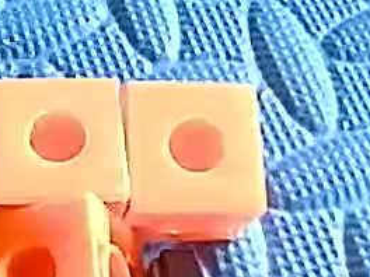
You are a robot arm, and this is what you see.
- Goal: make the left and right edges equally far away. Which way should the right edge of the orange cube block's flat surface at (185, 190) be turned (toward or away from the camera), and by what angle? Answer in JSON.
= {"turn": "toward", "degrees": 12}
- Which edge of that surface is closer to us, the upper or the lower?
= lower
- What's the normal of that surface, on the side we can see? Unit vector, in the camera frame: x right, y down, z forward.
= [0.19, -0.38, -0.91]
